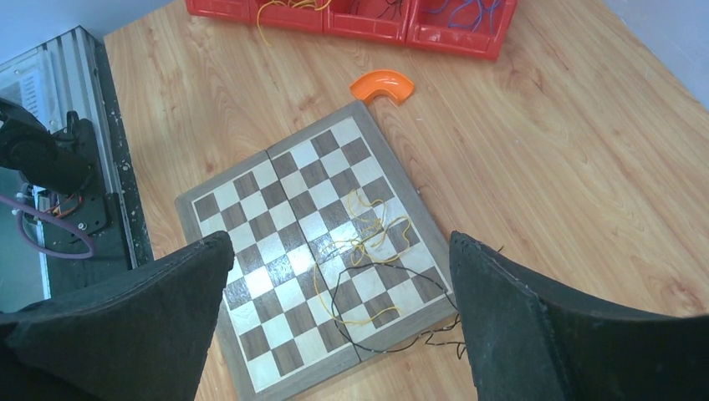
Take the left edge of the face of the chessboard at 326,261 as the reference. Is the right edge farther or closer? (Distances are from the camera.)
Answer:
closer
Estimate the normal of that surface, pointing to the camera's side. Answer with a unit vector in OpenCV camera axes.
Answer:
x=-0.17, y=-0.28, z=-0.94
